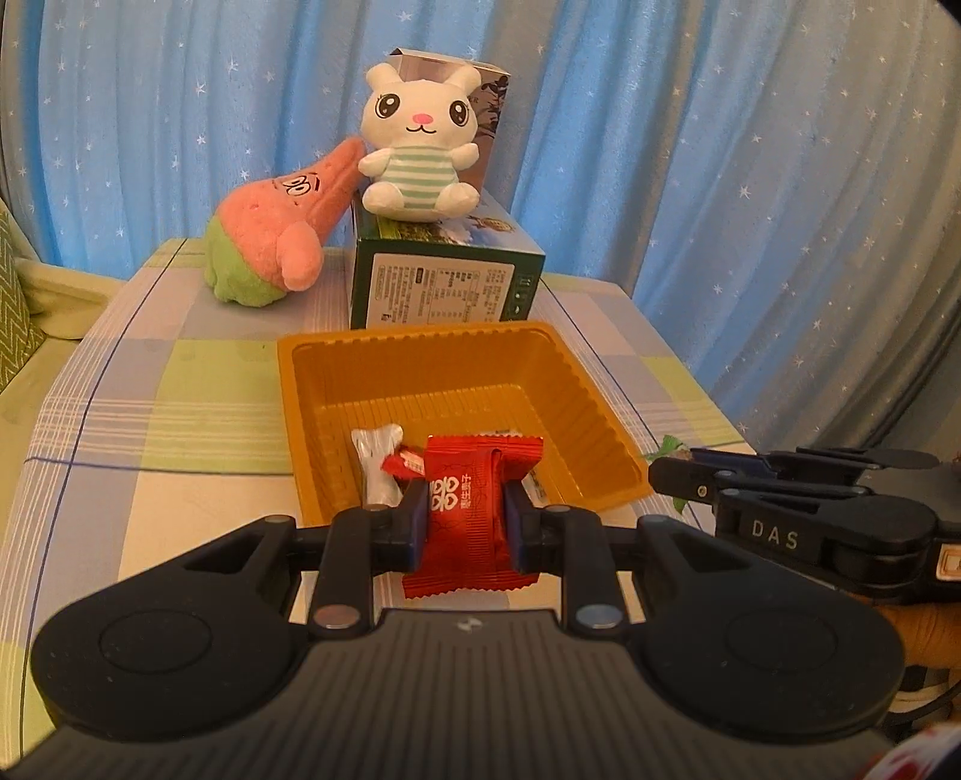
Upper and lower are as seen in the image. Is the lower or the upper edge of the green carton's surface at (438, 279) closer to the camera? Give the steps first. Normal (right, down, forward): x=0.27, y=0.63, z=-0.72
Result: Upper.
